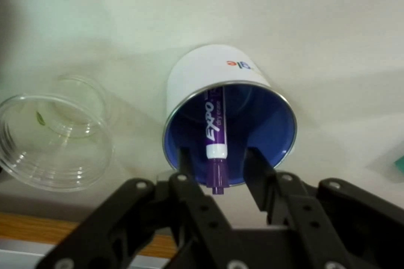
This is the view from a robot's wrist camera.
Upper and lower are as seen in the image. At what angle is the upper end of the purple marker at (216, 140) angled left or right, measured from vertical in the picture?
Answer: Left by 2°
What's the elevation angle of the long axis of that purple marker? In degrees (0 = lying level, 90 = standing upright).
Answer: 46°
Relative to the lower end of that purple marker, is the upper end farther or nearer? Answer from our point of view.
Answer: Farther
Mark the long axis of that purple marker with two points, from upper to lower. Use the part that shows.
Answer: (214, 87) and (218, 194)
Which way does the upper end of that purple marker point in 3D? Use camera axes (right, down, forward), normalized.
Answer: x=-0.03, y=-0.98, z=0.18
